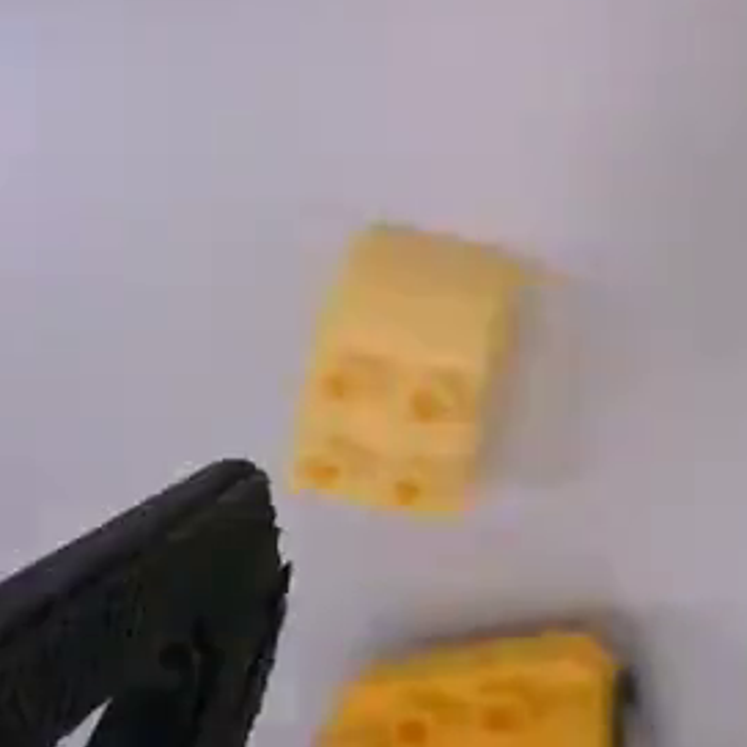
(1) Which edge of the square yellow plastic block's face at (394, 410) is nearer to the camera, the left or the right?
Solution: The right edge
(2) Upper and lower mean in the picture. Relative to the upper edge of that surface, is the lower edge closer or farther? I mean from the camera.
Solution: Farther
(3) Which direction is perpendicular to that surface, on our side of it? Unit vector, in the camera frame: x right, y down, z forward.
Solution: x=-0.31, y=0.30, z=-0.90
